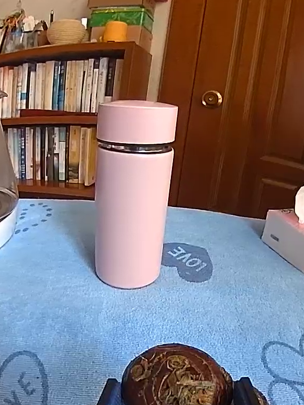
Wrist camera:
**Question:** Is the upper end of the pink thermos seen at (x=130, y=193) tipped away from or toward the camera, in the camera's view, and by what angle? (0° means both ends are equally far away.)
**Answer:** 20° toward

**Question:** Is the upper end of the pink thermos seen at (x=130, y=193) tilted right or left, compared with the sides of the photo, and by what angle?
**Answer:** 4° right

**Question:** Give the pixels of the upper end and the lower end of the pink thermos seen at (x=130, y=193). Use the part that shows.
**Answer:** (x=138, y=99) and (x=125, y=289)

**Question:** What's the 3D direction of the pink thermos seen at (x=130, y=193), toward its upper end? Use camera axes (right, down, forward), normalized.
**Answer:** x=0.08, y=-0.94, z=-0.34

